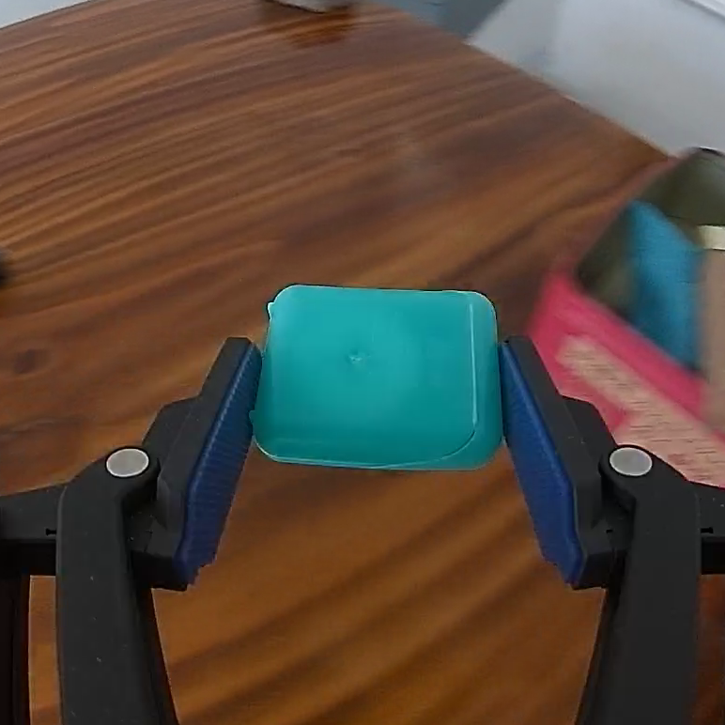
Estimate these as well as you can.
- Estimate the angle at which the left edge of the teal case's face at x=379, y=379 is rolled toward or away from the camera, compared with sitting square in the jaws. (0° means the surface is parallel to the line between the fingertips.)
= Away by 3°
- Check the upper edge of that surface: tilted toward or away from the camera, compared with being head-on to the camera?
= Away
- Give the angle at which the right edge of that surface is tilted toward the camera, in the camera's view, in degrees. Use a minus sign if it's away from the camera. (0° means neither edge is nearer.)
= 1
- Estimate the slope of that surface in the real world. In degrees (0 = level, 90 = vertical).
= 17°
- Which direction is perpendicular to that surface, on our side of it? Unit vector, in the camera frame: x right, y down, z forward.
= (-0.05, -0.32, -0.95)
